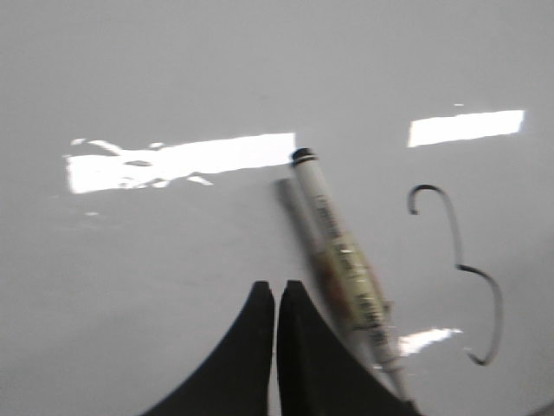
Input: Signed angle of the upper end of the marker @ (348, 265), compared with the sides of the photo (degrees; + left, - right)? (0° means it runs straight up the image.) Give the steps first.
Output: Ends: upper (298, 149); lower (407, 401)
Result: 23
